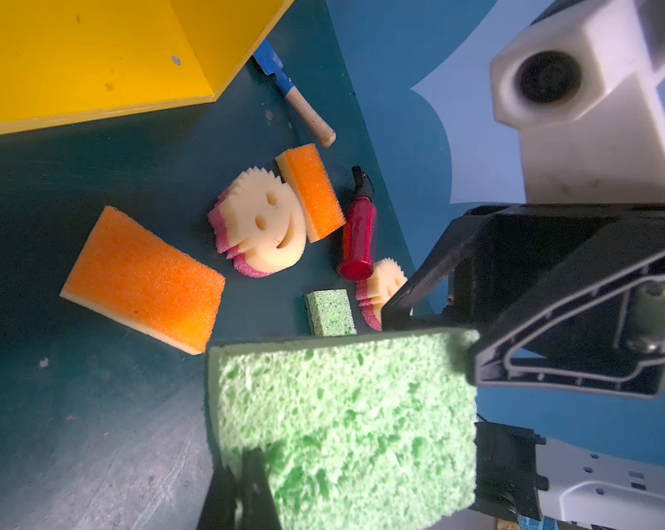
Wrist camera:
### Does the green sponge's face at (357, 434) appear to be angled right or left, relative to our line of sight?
right

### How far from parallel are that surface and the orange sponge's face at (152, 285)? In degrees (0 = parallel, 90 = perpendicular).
18 deg

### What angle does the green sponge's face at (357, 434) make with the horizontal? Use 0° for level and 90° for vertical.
19 deg

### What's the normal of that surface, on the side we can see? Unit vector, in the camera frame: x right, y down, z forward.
[0.63, -0.12, -0.77]

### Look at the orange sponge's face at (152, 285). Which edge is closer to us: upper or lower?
lower

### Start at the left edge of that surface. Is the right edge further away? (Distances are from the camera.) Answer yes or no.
yes

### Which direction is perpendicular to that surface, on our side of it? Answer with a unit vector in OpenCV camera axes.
[0.81, -0.22, -0.54]

